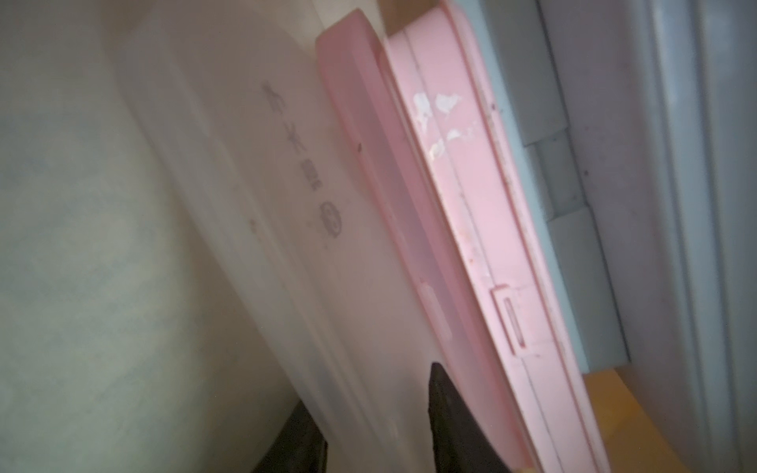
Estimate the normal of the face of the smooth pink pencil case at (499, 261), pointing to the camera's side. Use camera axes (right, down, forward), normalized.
[-0.07, 0.32, -0.95]

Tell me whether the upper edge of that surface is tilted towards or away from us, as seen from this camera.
towards

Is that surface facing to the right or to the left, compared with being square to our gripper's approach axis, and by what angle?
5 deg left

